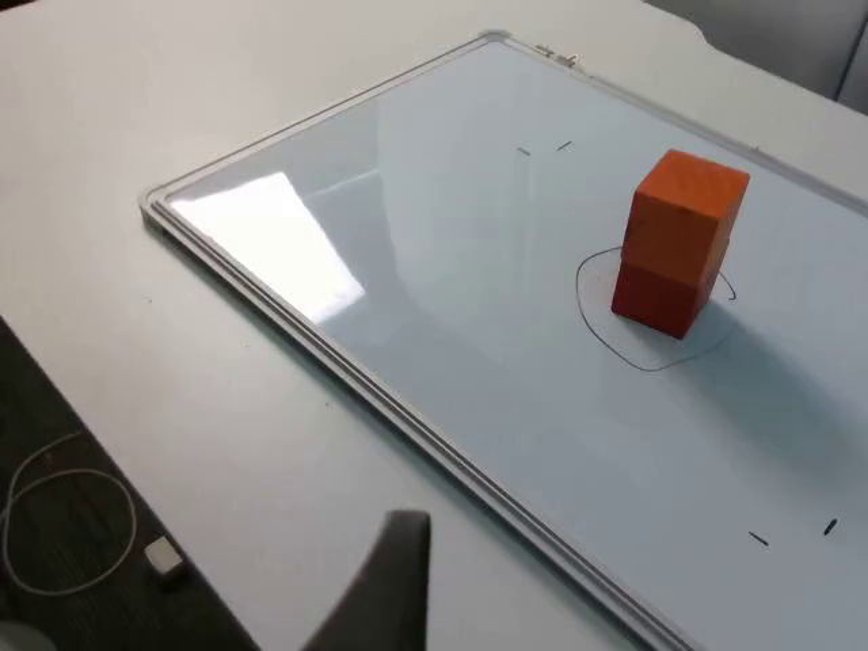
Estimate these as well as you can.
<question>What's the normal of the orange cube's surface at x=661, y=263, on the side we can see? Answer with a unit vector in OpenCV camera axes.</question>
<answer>(-0.48, 0.65, -0.59)</answer>
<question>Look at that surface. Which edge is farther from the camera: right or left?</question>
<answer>The left edge.</answer>
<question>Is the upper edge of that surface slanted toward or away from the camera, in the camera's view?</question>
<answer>Toward the camera.</answer>
